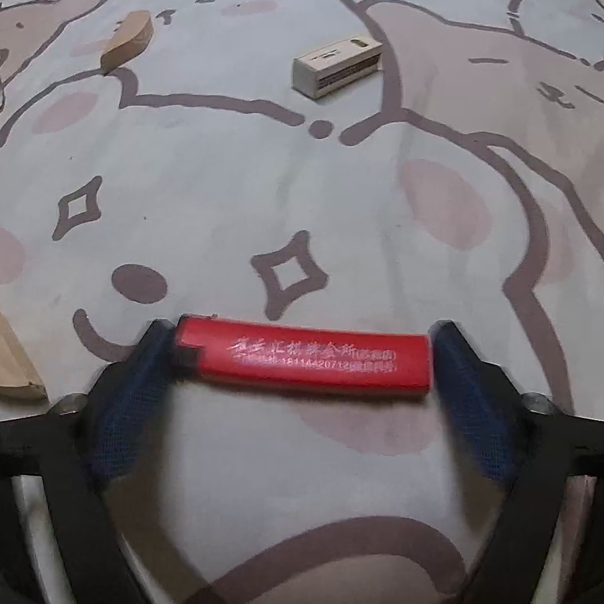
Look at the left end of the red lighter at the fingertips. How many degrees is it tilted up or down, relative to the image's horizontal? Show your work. Ends: left (174, 344); right (431, 366)
Result: Up by 5°.
